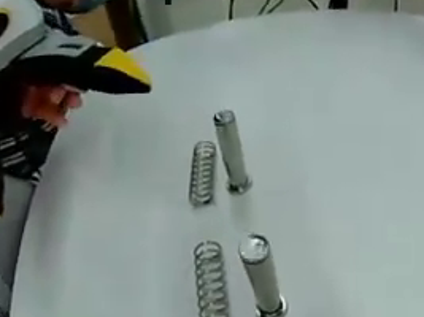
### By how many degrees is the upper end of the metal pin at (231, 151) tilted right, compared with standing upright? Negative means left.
-1

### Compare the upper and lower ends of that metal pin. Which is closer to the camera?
upper

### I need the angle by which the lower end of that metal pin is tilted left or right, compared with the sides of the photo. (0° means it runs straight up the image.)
14° right

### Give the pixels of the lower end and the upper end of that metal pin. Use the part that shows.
(242, 193) and (221, 110)

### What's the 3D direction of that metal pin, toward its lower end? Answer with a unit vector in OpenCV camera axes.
x=0.24, y=0.73, z=0.64

